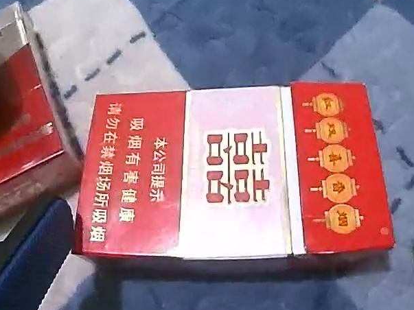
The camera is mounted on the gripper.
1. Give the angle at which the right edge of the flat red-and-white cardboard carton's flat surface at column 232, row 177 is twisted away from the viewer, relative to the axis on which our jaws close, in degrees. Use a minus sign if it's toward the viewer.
-3
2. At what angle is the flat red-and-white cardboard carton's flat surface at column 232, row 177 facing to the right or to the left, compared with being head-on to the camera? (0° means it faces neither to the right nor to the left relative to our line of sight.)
5° left
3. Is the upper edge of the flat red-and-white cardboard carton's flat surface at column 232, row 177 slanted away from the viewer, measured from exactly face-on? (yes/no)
yes
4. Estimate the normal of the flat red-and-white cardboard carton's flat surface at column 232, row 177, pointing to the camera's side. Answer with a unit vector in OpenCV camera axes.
[-0.12, -0.45, -0.88]
